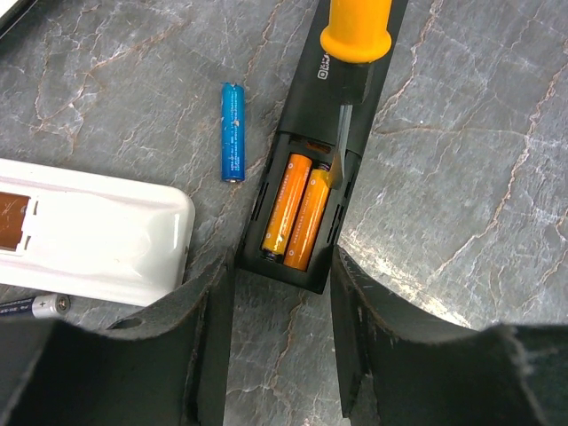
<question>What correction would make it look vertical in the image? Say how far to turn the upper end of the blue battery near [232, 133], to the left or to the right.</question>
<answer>0 degrees</answer>
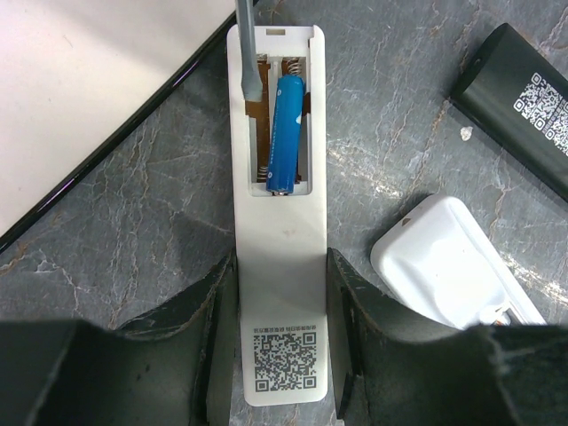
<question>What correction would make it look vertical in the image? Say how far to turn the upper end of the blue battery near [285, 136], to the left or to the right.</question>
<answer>turn it left by 5 degrees</answer>
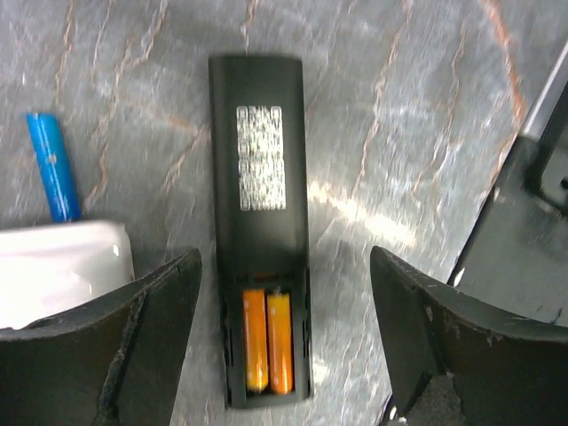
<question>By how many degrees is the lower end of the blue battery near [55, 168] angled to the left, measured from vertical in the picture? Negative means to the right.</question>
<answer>-15</answer>
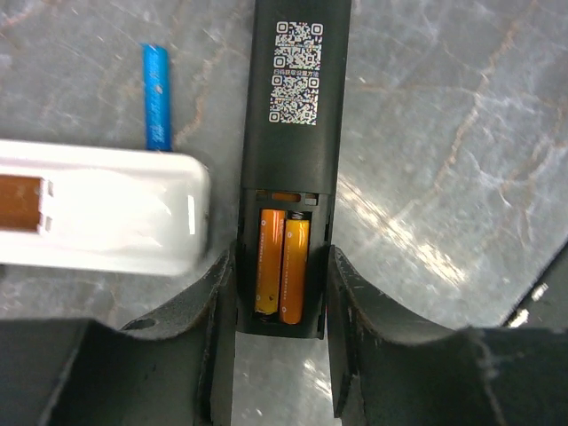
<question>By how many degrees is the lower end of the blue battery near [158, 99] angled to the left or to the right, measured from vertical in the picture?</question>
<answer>right by 1 degree</answer>
